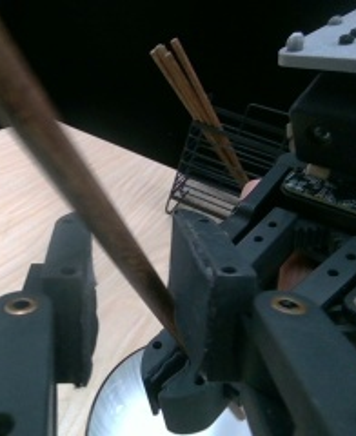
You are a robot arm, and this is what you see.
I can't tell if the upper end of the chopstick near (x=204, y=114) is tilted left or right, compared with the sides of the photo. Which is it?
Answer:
left
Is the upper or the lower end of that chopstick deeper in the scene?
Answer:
lower
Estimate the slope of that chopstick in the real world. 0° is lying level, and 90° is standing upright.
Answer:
43 degrees
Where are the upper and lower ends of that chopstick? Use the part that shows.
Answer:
(x=161, y=42) and (x=245, y=184)
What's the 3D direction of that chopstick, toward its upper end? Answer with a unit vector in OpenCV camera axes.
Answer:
[-0.47, -0.63, -0.62]
